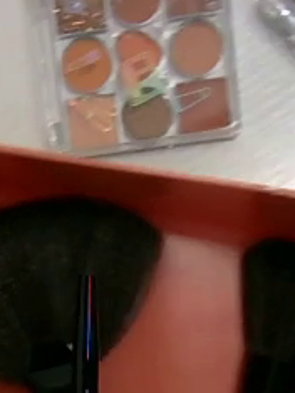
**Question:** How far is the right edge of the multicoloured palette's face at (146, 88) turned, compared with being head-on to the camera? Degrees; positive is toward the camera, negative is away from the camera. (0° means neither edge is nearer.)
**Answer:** 3

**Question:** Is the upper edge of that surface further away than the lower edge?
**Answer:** yes

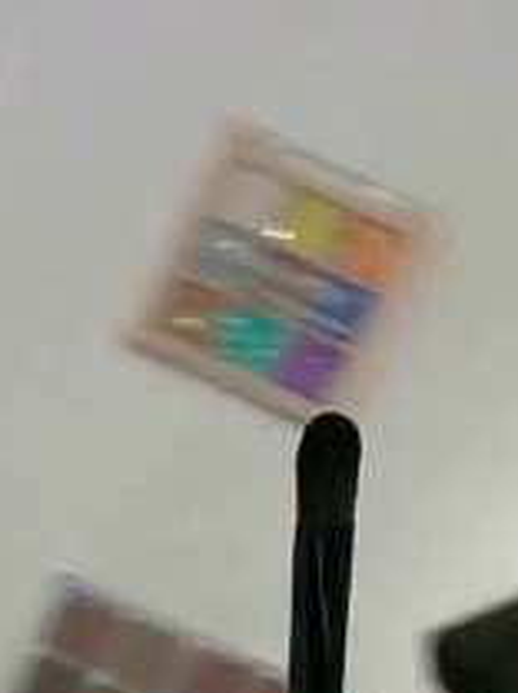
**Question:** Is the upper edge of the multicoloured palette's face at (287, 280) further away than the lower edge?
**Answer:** yes

